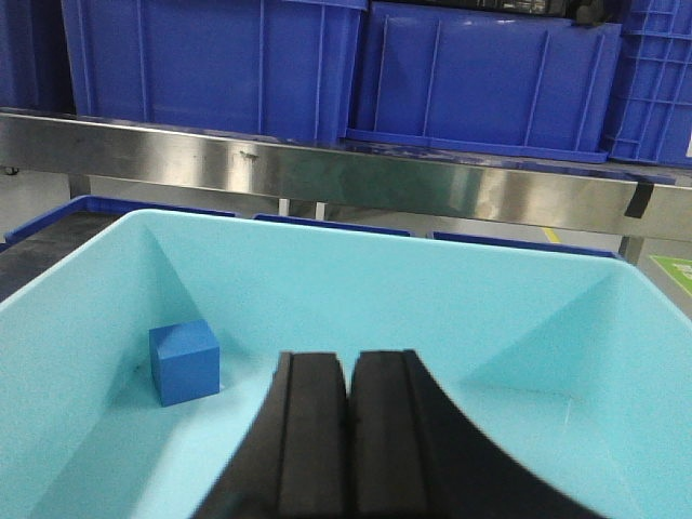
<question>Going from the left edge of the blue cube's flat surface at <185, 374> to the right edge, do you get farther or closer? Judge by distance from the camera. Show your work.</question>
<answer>Normal (right, down, forward): x=0.48, y=0.38, z=-0.79
Result: farther</answer>
